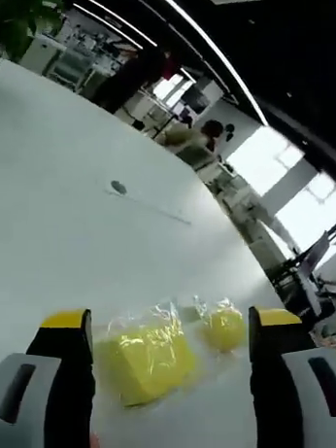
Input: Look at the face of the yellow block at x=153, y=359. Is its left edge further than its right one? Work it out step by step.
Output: Normal (right, down, forward): [0.67, -0.63, -0.39]
Result: no
